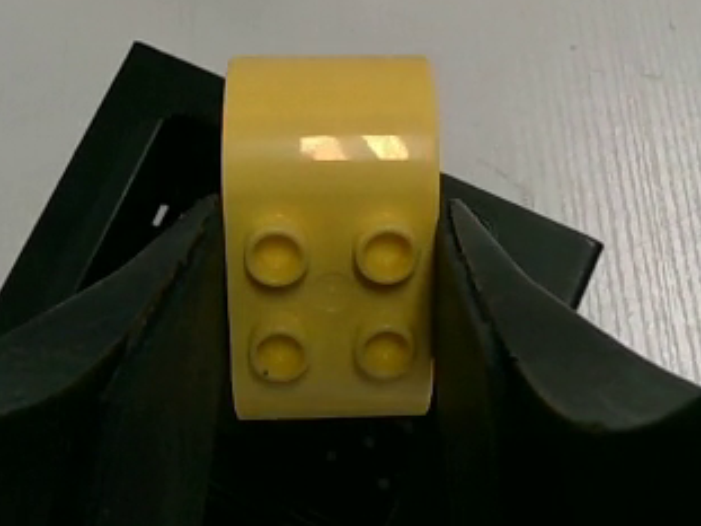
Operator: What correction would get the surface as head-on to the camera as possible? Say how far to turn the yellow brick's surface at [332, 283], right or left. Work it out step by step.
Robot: Normal (right, down, forward): [0.04, 0.30, -0.95]
Result: turn it left by 1°
